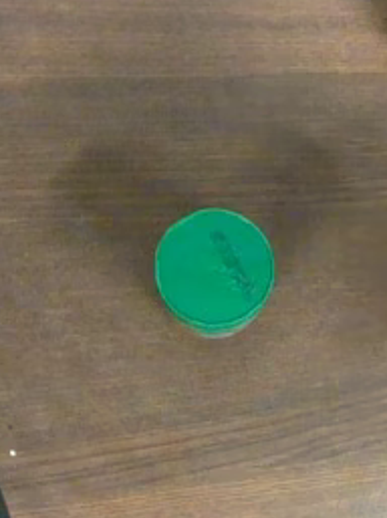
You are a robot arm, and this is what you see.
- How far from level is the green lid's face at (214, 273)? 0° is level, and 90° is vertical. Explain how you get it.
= Normal (right, down, forward): x=0.00, y=-0.19, z=-0.98
Up: x=-0.01, y=-0.20, z=-0.98
Result: 1 deg.
